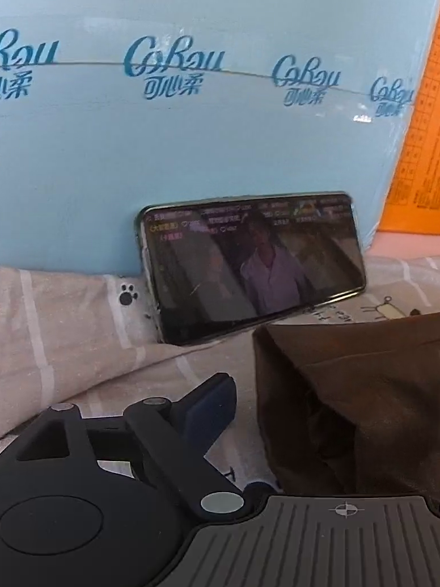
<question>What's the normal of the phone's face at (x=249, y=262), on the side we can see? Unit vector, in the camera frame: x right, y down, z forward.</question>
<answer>(0.49, -0.07, -0.87)</answer>
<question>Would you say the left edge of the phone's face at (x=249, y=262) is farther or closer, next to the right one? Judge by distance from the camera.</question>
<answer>closer</answer>
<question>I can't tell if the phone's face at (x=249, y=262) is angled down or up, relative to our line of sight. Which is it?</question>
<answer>up</answer>
